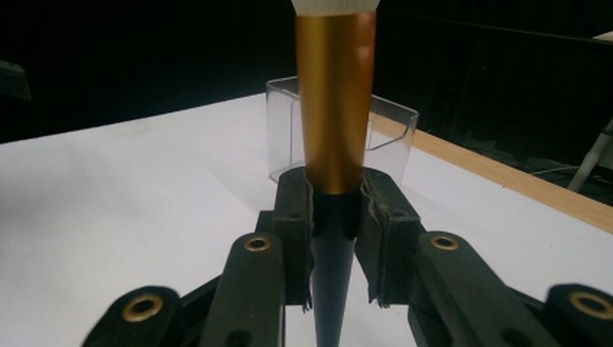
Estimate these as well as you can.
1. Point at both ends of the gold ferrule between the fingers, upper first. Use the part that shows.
(340,12) and (333,192)
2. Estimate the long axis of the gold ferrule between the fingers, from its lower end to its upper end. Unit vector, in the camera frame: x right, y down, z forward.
x=-0.01, y=-0.84, z=-0.54
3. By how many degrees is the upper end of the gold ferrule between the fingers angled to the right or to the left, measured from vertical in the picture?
To the right by 2°.
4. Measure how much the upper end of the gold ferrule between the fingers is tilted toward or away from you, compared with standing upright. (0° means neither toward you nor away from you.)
0°.
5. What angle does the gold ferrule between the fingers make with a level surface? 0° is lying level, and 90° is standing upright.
86°.
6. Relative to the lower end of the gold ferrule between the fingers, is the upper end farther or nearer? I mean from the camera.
Nearer.
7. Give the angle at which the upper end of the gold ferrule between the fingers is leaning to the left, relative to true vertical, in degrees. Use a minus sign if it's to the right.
4
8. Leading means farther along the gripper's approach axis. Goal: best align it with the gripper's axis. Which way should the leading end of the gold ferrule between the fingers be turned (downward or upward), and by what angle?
Turn it upward by 75°.
